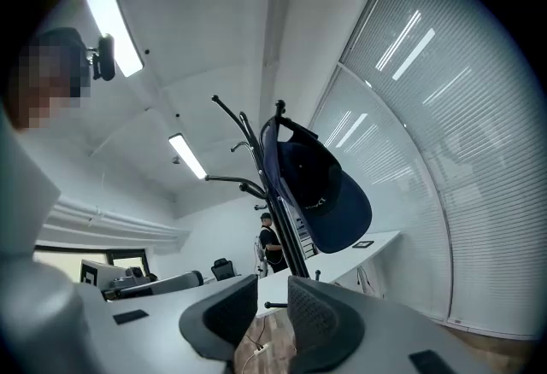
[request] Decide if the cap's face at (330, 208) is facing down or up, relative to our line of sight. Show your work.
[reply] Normal (right, down, forward): x=-0.09, y=-0.40, z=-0.91
Result: Up
